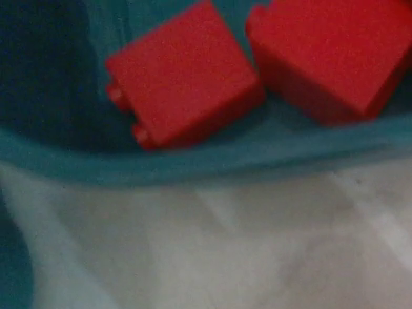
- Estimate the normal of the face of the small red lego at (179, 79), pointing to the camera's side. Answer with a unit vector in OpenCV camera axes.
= x=-0.24, y=-0.26, z=-0.94
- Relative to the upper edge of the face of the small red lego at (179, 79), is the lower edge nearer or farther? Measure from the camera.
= Nearer.
